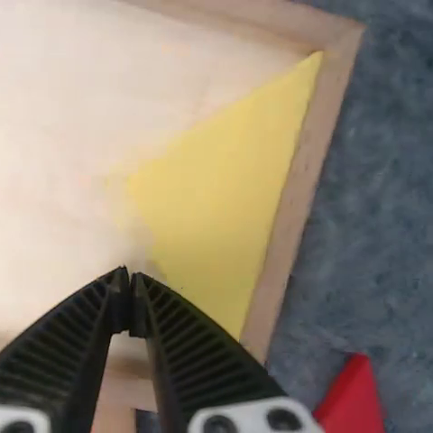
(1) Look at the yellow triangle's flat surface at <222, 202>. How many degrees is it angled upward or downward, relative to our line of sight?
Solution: 10 degrees downward
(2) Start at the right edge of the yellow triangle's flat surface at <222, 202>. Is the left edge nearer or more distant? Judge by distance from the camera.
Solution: nearer
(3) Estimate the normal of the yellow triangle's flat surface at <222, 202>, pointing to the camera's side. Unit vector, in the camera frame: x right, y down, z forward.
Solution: (0.16, 0.20, -0.97)
